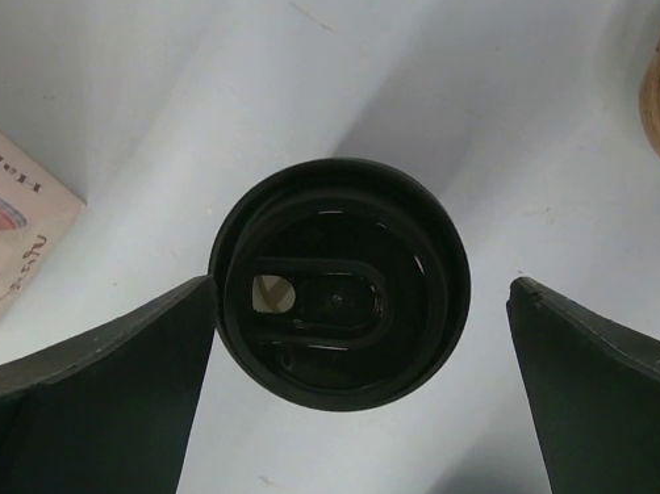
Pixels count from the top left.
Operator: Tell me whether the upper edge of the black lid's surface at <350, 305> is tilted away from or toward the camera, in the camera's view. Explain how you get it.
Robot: Normal (right, down, forward): (-0.10, 0.23, -0.97)
Result: Toward
